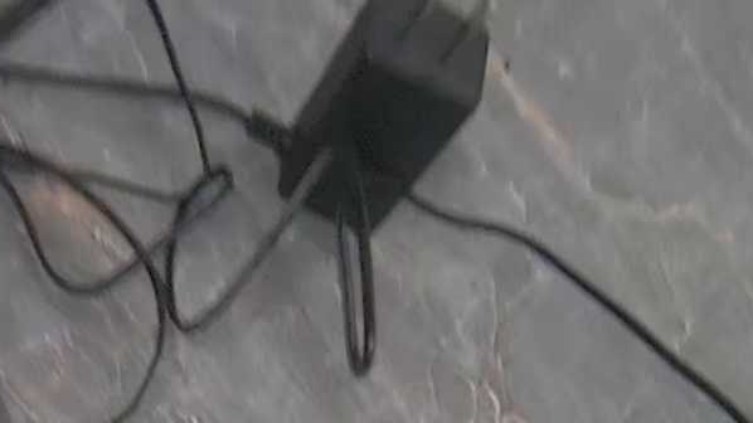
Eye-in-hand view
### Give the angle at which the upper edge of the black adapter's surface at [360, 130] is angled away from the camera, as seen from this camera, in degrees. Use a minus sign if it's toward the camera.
-37

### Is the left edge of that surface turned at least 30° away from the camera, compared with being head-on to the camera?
No.

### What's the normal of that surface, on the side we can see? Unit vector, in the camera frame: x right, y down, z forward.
[-0.25, 0.62, -0.74]

